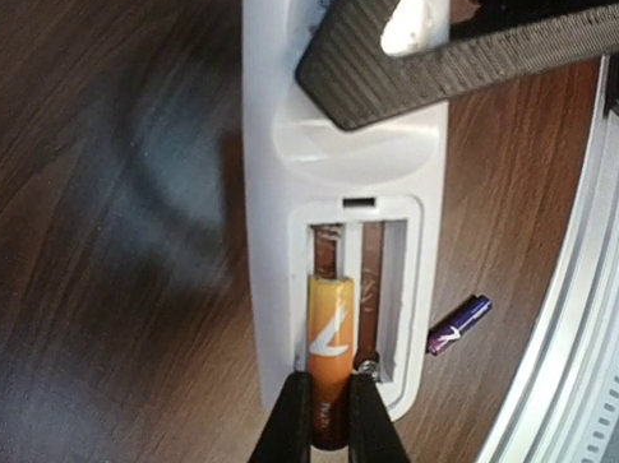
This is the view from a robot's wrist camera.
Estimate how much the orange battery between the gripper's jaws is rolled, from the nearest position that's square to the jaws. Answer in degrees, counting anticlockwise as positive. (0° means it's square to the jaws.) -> 1
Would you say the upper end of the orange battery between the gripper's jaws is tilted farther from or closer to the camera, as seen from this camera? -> Closer.
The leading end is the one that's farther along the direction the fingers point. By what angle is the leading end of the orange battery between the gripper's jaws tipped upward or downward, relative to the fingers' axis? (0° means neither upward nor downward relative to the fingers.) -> Up by 63 degrees.
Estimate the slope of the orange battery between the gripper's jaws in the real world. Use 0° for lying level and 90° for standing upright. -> 9 degrees.
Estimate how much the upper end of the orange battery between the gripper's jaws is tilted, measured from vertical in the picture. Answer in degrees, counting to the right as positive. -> 0
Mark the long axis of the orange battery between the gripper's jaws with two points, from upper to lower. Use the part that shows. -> 330,276 and 330,449
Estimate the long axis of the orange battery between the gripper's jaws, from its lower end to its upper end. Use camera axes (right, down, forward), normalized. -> x=-0.01, y=-1.00, z=-0.09
